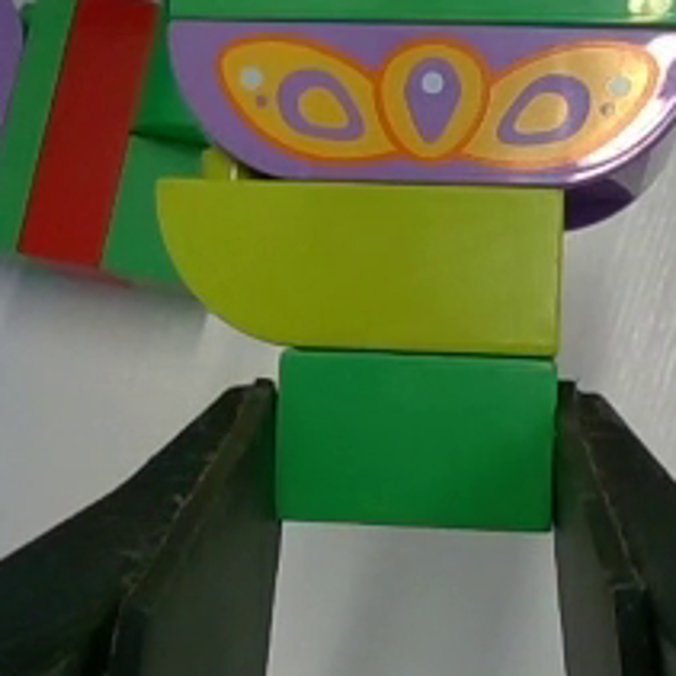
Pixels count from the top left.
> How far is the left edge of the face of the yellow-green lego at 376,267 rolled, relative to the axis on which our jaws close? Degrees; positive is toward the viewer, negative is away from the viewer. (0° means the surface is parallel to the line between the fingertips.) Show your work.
Normal (right, down, forward): (-0.20, -0.07, -0.98)
Line between the fingertips: (0.99, -0.01, -0.10)
Result: -5
